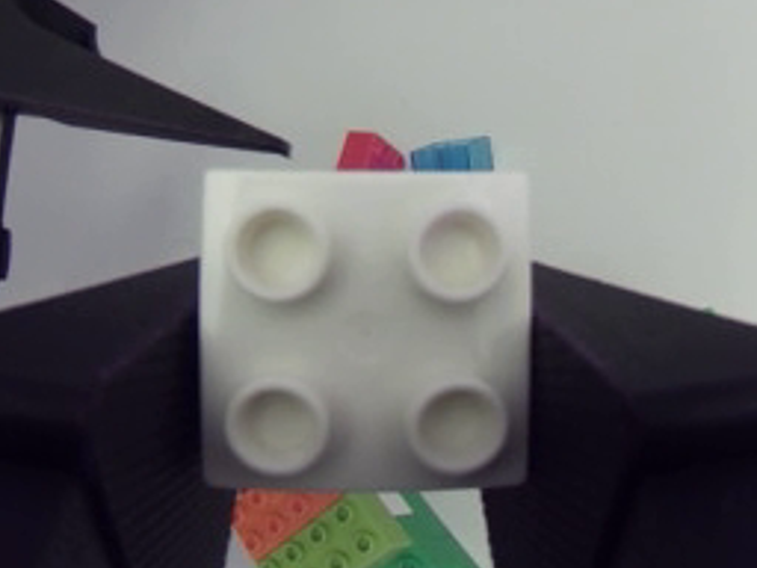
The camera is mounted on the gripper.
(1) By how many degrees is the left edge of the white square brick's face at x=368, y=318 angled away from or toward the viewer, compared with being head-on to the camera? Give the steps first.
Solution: Normal (right, down, forward): (0.03, 0.11, -0.99)
Result: 1 deg toward
